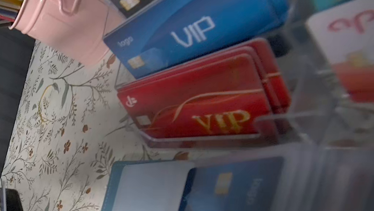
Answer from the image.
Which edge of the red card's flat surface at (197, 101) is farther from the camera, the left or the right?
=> The left edge.
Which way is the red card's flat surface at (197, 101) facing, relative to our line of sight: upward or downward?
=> Downward.
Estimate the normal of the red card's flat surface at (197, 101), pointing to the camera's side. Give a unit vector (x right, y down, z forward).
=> x=-0.45, y=0.65, z=-0.62
